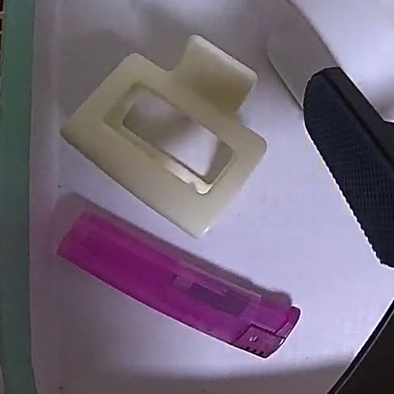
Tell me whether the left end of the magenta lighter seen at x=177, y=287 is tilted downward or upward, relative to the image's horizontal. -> up
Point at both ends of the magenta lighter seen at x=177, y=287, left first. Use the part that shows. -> x=70, y=227 and x=289, y=335
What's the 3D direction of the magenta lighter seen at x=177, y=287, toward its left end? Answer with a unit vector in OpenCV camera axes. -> (-0.88, -0.48, 0.02)
